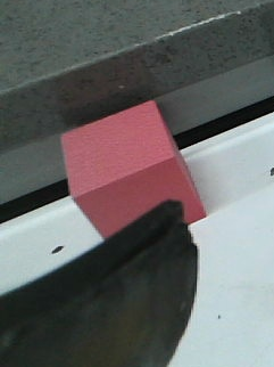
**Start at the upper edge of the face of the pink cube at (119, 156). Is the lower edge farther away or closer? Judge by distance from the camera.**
closer

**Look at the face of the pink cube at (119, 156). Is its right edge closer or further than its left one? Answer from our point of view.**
closer

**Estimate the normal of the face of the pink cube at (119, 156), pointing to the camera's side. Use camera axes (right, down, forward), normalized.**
(-0.39, -0.65, -0.65)

